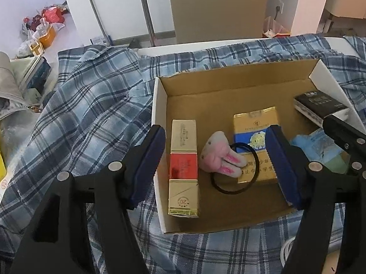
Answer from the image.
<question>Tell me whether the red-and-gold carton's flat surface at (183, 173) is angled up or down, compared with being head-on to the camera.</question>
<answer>up</answer>
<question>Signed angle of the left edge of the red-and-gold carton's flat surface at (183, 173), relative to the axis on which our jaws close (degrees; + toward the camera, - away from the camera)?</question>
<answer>1</answer>
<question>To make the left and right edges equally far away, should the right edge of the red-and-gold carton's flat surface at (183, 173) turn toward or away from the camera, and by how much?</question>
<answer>turn it 6° away from the camera</answer>
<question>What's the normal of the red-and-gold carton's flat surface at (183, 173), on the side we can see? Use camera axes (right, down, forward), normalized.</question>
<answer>[-0.10, -0.46, -0.88]</answer>
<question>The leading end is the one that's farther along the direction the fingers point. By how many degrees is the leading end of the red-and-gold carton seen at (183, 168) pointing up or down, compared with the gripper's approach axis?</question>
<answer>29° up</answer>
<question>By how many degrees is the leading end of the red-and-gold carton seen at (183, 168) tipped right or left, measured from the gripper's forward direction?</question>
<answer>4° left</answer>
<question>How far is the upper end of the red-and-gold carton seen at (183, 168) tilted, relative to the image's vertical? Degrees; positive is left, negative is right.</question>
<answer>0</answer>
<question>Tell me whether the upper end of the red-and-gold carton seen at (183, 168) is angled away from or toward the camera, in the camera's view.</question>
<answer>away</answer>
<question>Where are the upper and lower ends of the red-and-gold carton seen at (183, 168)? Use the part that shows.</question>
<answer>(184, 119) and (183, 216)</answer>
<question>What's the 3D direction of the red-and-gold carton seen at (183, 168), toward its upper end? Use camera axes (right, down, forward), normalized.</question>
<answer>[0.04, -0.89, 0.46]</answer>
